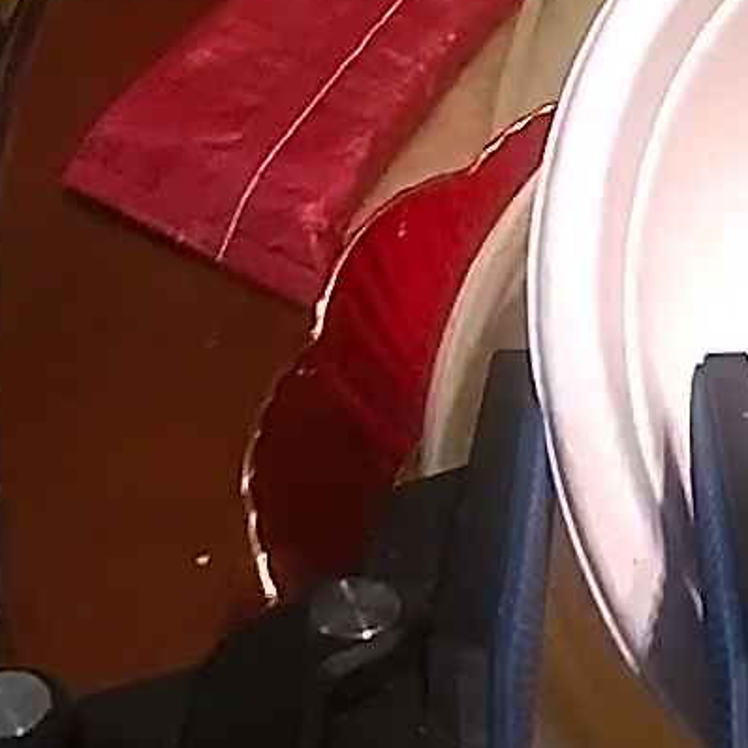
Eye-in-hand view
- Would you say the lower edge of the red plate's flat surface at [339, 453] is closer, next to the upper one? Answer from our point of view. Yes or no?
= yes
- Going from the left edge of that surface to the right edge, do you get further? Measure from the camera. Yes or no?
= yes
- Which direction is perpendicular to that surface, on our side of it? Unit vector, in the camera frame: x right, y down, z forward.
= x=0.27, y=-0.48, z=-0.83
